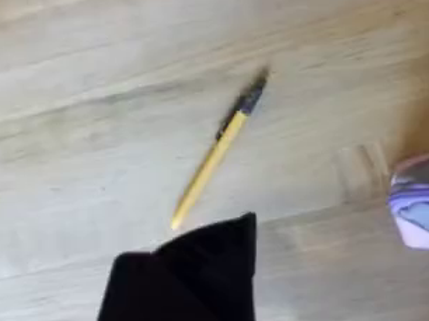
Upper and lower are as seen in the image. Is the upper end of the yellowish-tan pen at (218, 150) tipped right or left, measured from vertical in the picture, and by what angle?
31° right
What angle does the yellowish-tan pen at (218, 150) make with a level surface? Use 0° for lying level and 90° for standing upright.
1°
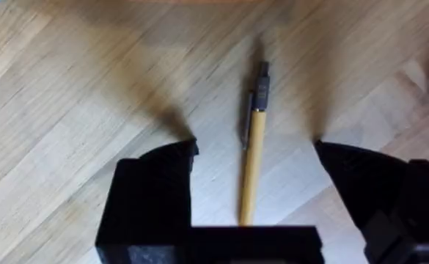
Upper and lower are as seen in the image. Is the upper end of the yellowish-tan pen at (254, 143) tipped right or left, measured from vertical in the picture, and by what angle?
6° right
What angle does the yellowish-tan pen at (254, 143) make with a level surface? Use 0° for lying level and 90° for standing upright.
2°
